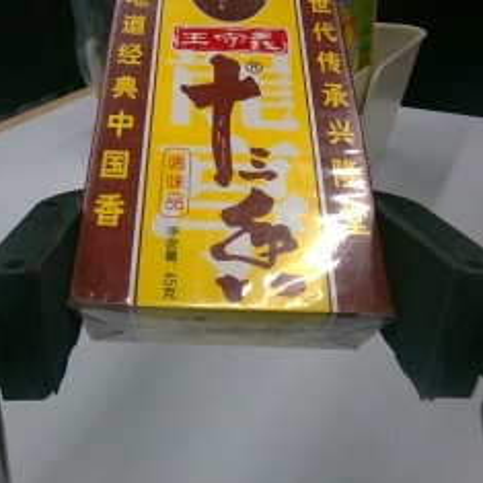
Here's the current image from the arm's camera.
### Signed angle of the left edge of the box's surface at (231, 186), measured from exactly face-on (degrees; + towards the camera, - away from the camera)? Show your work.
Normal (right, down, forward): (0.12, -0.45, -0.88)
Result: 7

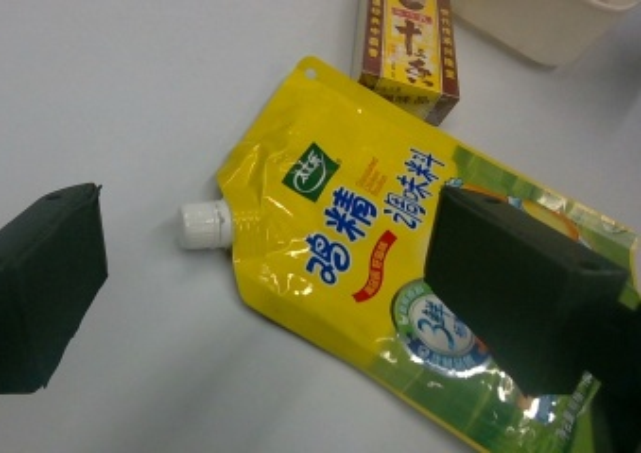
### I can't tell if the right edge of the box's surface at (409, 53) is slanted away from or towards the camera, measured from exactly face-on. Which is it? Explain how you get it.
Normal (right, down, forward): (0.30, -0.49, -0.82)
Result: away from the camera

